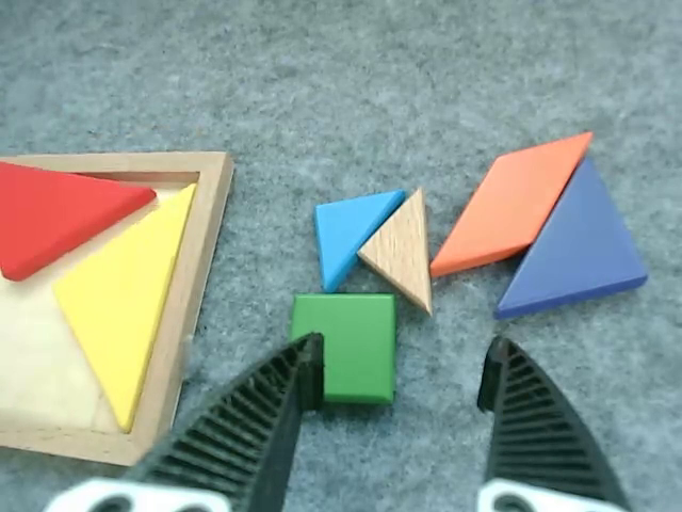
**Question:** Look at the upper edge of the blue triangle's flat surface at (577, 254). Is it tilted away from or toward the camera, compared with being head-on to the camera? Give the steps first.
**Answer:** Normal (right, down, forward): (-0.24, -0.40, -0.88)
Result: away

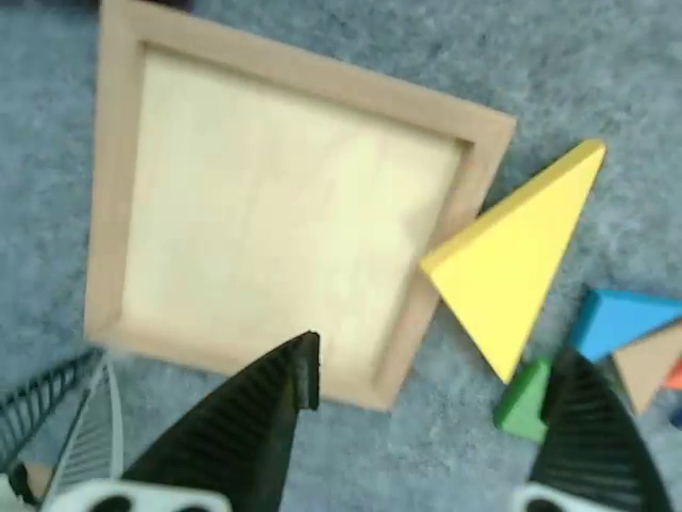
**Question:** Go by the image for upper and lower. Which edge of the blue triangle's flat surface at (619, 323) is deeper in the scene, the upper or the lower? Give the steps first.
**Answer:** Normal (right, down, forward): (-0.01, 0.43, -0.90)
Result: lower

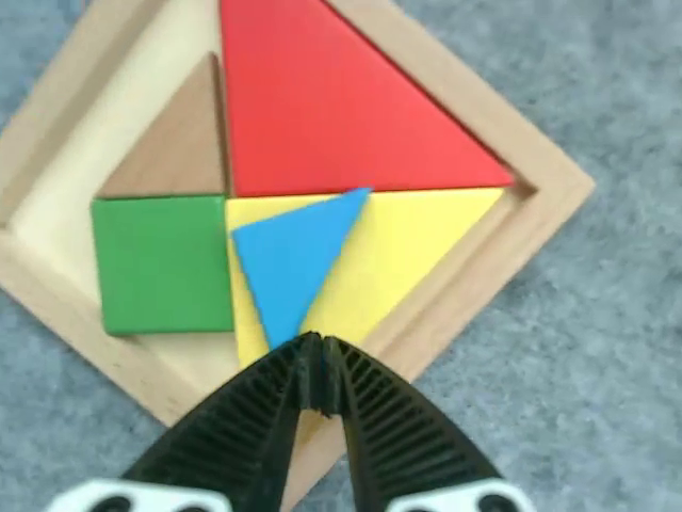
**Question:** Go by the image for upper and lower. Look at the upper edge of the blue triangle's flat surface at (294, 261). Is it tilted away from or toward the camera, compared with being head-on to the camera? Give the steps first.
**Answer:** Normal (right, down, forward): (-0.10, 0.14, -0.99)
Result: toward

